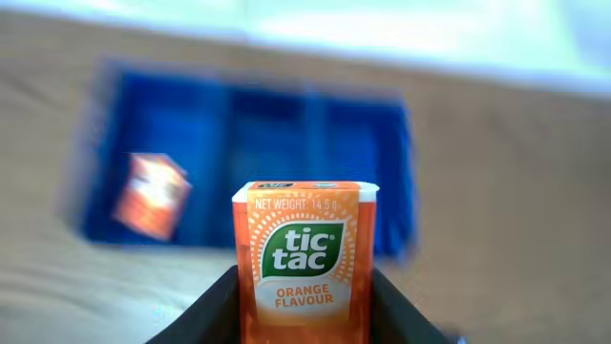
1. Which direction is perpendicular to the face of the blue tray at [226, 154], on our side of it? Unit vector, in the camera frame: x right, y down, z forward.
x=0.17, y=-0.28, z=-0.94
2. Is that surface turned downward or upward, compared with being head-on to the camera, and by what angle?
19° upward
